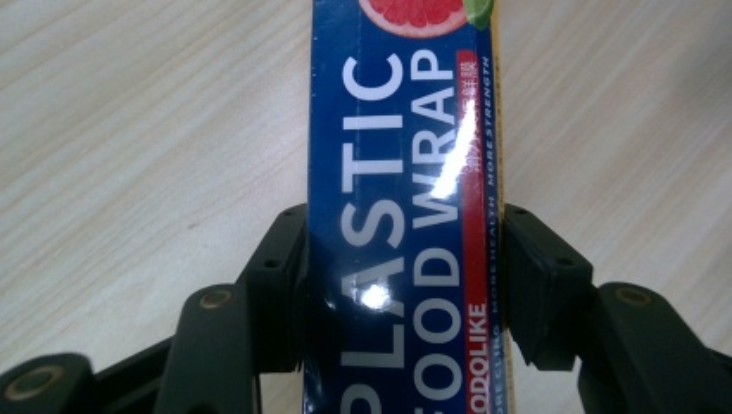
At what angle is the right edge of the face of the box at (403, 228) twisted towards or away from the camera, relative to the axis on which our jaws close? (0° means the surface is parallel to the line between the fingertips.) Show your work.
Normal (right, down, forward): x=-0.13, y=-0.18, z=-0.98
Line between the fingertips: x=1.00, y=0.00, z=0.00
Result: Towards the camera by 8°.
